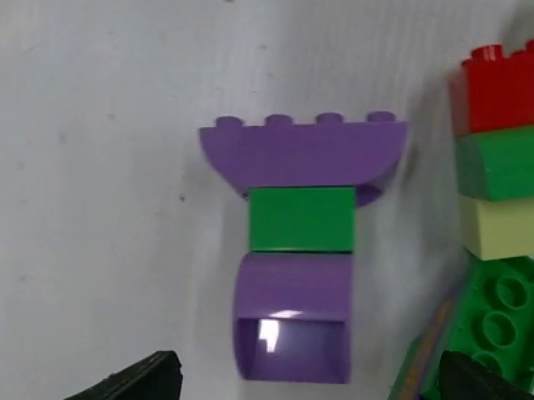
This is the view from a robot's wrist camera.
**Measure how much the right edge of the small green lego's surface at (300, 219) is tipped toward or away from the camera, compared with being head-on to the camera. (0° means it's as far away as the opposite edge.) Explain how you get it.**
Normal (right, down, forward): x=-0.18, y=-0.28, z=-0.94
Result: 7 deg toward

